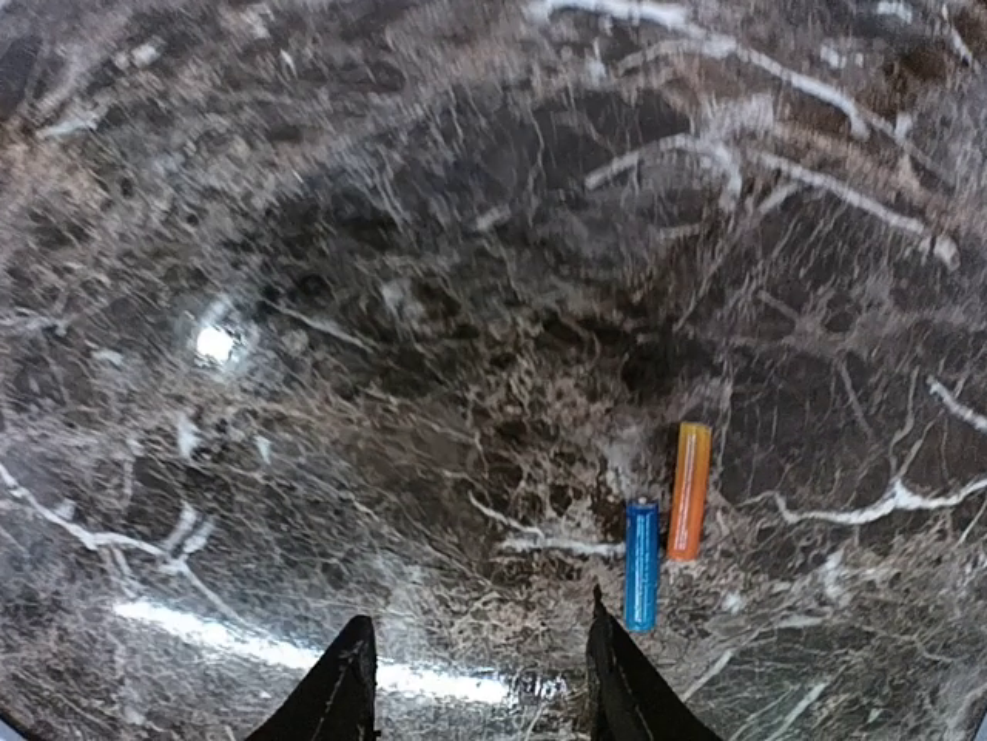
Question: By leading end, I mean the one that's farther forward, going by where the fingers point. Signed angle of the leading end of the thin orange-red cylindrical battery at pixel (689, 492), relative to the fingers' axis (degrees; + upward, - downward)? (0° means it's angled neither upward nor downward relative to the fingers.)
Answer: 64

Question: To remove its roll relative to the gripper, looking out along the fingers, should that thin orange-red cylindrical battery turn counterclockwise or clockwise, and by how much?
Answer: Turn it counterclockwise by 4 degrees.

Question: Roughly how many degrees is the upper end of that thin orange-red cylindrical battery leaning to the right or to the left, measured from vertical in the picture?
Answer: To the right by 7 degrees.

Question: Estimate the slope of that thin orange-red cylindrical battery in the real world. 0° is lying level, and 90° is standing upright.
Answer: 1 degree.

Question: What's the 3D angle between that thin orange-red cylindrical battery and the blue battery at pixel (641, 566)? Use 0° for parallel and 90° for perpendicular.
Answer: 7 degrees.

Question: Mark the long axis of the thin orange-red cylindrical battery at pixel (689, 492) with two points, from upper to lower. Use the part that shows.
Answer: (696, 423) and (680, 561)

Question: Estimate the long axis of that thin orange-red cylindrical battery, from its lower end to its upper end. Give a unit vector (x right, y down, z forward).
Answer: x=0.06, y=-1.00, z=0.01

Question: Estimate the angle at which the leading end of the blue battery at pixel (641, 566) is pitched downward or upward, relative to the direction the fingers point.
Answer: Upward by 64 degrees.

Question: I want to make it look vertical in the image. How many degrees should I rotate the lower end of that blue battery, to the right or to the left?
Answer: 0 degrees.

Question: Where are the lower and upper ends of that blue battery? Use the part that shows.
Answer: (640, 630) and (641, 502)

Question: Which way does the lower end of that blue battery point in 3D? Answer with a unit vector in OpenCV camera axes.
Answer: x=0.07, y=1.00, z=-0.01

